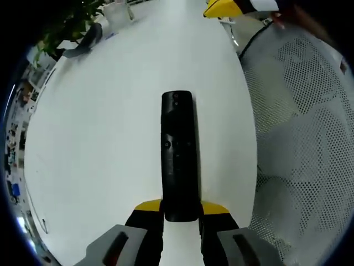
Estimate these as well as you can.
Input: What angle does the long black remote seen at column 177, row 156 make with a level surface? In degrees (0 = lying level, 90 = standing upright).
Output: 2 degrees.
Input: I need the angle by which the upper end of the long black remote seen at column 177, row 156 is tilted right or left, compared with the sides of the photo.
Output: Left by 2 degrees.
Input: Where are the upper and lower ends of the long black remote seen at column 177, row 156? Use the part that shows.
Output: column 176, row 91 and column 180, row 221
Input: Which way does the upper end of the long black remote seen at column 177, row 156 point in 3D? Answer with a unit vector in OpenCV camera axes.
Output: (-0.03, -0.97, 0.23)
